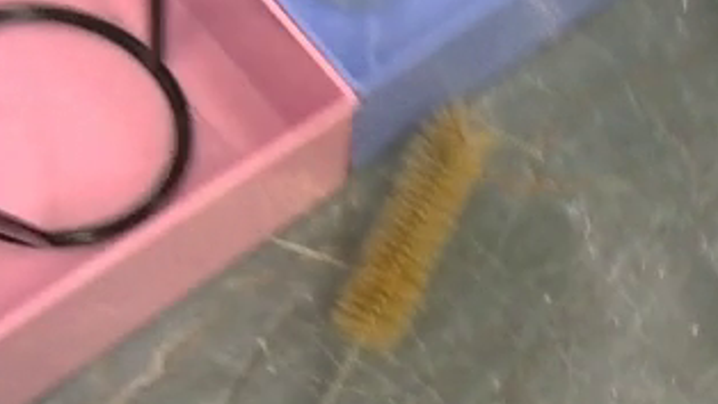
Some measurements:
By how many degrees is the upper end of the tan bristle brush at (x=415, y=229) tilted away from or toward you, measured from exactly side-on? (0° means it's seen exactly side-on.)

Away from me by 12 degrees.

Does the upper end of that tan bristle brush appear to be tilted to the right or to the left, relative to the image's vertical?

To the right.

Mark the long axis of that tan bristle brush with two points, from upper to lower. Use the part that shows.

(x=472, y=112) and (x=359, y=345)

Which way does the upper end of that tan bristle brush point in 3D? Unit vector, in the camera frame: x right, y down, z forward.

[0.44, -0.87, 0.20]

